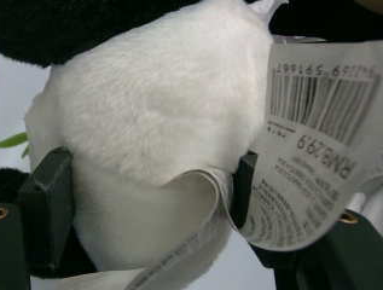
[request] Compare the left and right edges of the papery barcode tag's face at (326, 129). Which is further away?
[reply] the left edge
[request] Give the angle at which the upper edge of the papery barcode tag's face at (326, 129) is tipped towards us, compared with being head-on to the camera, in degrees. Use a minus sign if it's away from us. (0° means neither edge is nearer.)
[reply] -2
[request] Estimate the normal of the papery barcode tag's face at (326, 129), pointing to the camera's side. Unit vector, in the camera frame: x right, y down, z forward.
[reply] [-0.94, -0.01, -0.35]
